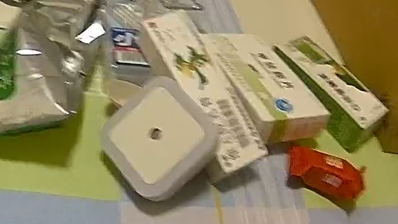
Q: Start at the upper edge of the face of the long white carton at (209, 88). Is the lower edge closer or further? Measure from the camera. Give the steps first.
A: Normal (right, down, forward): x=0.34, y=-0.42, z=-0.84
Result: Closer
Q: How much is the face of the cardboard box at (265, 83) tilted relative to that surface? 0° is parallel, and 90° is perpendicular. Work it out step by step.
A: Normal (right, down, forward): x=0.26, y=-0.77, z=-0.58
Other normal: x=0.34, y=-0.42, z=-0.84
Result: 26 deg
